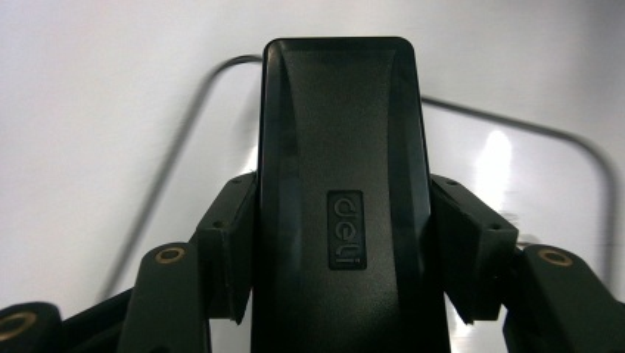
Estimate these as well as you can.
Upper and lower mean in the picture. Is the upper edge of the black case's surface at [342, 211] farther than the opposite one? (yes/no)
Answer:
Yes
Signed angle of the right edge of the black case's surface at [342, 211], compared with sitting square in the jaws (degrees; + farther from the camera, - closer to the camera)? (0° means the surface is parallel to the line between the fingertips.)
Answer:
0
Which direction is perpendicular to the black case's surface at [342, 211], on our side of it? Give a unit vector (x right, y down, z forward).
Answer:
(0.01, -0.25, -0.97)
